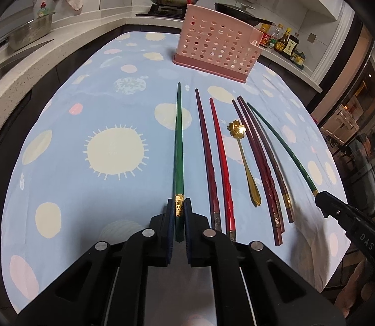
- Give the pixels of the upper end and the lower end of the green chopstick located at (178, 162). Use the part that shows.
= (179, 82) and (178, 242)
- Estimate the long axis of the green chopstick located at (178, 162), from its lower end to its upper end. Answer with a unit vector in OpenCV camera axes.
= x=-0.03, y=-0.82, z=0.56
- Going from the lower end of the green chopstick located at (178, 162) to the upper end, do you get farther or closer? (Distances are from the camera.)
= Farther.
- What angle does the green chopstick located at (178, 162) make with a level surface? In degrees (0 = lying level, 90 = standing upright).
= 4°.
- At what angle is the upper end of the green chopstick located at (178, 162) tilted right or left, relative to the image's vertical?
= 0°.
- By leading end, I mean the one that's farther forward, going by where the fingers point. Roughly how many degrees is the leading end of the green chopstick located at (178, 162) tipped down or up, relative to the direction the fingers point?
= 40° up.
